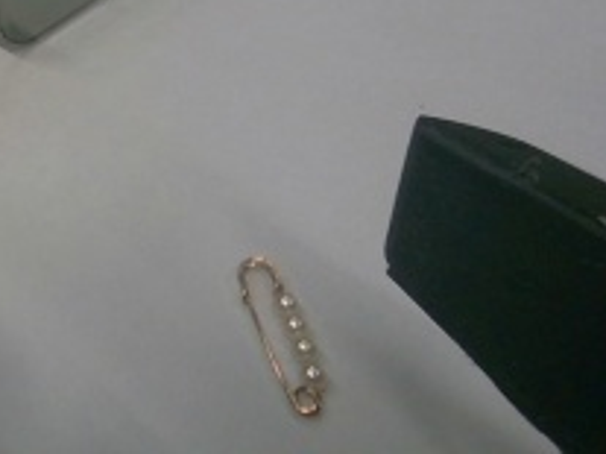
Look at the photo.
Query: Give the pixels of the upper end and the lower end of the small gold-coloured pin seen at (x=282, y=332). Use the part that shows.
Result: (x=250, y=258) and (x=318, y=414)
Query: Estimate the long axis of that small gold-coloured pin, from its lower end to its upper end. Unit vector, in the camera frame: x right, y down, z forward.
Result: (-0.36, -0.77, 0.52)
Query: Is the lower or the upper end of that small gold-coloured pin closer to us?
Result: the lower end
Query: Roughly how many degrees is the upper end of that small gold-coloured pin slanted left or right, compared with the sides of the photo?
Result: 24° left
